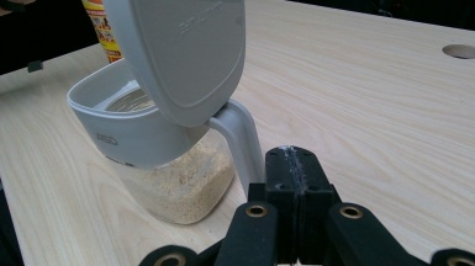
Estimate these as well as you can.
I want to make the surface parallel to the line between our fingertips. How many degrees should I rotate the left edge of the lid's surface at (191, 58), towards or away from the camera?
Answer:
turn it 64 degrees away from the camera
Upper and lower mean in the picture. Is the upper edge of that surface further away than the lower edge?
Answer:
no
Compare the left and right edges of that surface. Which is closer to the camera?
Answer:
the left edge
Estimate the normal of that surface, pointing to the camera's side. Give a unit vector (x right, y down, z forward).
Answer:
[0.86, 0.24, -0.45]
